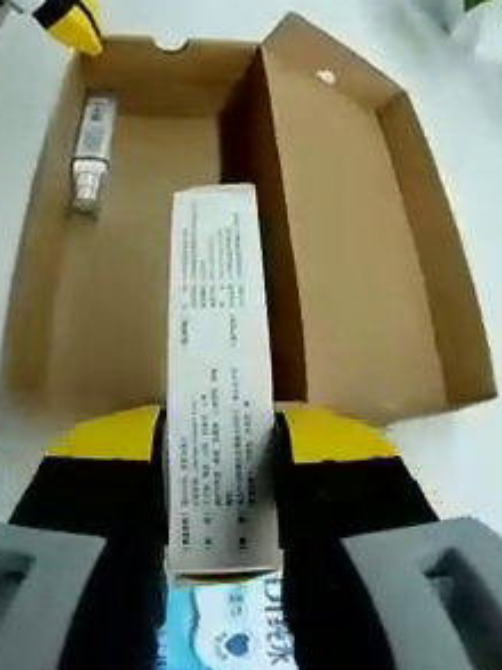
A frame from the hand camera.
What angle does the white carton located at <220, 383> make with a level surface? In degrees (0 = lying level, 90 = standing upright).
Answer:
7 degrees
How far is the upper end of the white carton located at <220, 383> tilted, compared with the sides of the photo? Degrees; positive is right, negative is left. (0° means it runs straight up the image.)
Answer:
-1
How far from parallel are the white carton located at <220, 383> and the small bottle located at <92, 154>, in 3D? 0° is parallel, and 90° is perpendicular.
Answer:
2 degrees
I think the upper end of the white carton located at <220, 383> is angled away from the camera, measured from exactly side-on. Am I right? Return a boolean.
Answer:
true
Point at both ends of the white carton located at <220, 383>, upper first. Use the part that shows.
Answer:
<218, 186> and <222, 577>
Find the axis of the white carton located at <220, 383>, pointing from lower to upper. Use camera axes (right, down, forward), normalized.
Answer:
x=-0.03, y=-0.97, z=0.22
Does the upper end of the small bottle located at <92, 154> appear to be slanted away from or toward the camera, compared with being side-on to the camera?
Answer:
away
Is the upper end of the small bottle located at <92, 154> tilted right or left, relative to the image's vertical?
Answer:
right
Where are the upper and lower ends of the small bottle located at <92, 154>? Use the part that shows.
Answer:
<103, 94> and <81, 214>
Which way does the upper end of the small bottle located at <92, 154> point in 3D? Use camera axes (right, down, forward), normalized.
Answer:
x=-0.03, y=-0.97, z=0.25
